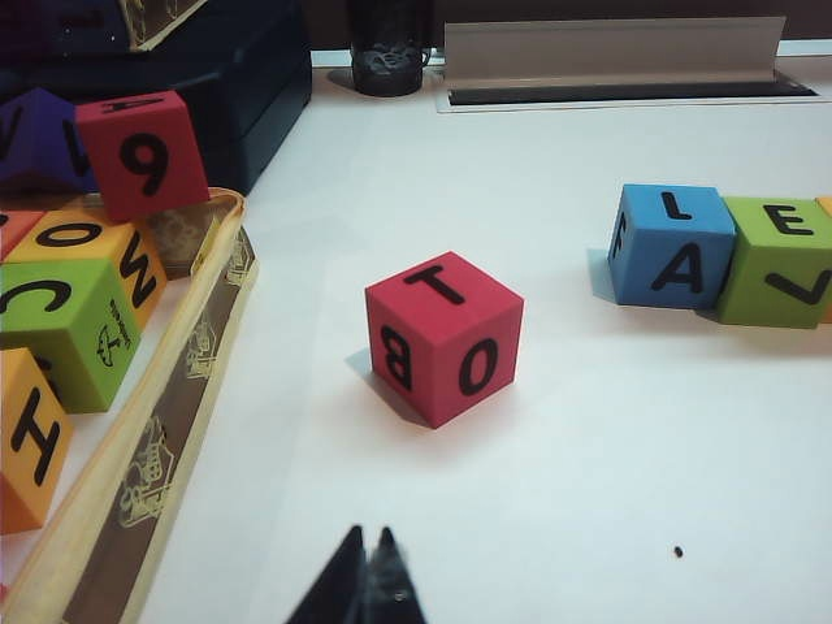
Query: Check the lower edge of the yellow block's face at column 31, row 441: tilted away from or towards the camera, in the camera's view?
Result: Towards
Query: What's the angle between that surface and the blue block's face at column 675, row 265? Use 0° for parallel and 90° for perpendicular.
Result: 71°
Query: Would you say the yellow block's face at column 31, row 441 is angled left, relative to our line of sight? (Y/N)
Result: N
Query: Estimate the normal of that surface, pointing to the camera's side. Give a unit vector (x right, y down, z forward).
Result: (0.99, -0.10, 0.14)
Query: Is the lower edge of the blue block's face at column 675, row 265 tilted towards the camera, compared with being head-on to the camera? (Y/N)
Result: N
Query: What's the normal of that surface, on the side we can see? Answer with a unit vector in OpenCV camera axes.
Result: (-0.16, 0.66, -0.74)
